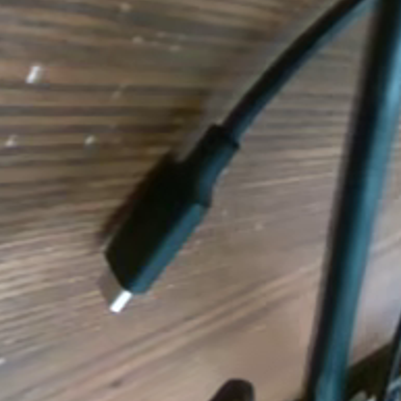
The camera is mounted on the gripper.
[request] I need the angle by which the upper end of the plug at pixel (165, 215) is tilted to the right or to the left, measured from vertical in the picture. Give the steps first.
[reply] Ends: upper (225, 129); lower (102, 305)
Result: to the right by 35 degrees
